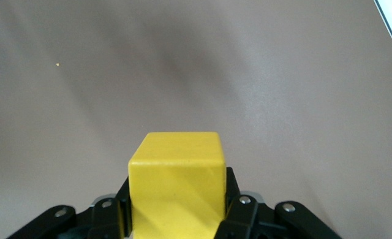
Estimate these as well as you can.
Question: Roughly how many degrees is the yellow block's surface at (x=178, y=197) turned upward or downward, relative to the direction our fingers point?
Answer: 0°

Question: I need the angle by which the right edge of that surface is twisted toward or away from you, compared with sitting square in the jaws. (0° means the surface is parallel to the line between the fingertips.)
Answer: 0°

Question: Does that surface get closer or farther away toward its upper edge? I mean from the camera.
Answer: closer

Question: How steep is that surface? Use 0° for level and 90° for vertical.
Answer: 7°

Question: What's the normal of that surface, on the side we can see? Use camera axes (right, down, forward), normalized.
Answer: [0.01, 0.23, -0.97]

